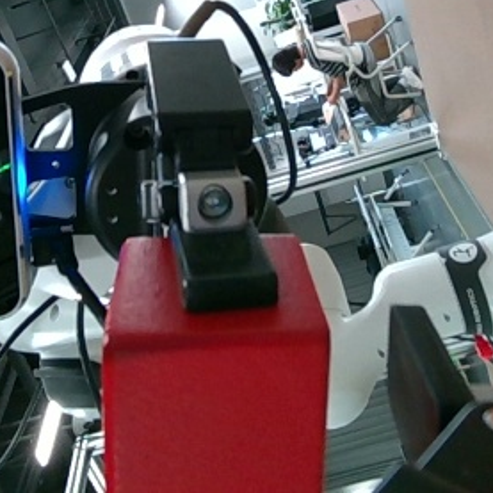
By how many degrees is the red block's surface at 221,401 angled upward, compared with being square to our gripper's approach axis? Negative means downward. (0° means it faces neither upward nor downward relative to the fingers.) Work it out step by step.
Normal (right, down, forward): (0.08, 0.38, -0.92)
Fingers: (-0.02, -0.36, 0.93)
Result: -1

